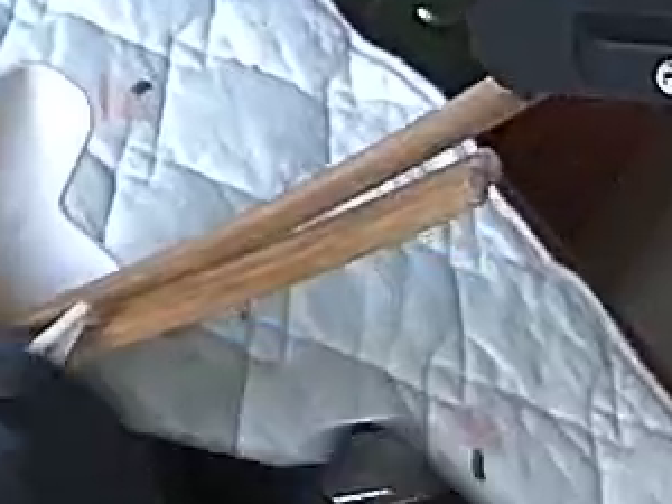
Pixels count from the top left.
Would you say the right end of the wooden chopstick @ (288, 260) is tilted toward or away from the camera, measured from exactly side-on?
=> Toward the camera.
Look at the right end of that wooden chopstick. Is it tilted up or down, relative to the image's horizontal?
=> Up.
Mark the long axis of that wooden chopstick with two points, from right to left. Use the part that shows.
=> (498, 168) and (72, 340)
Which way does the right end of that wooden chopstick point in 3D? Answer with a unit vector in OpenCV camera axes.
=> (0.71, -0.26, -0.65)
